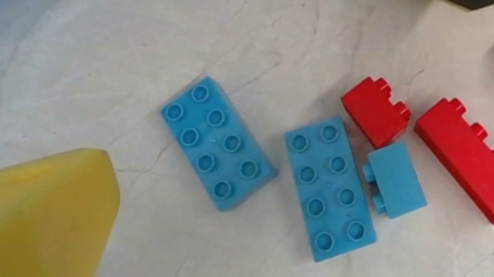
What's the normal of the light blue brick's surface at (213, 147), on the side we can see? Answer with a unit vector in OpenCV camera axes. (-0.24, -0.09, -0.97)
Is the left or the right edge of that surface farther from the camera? Left
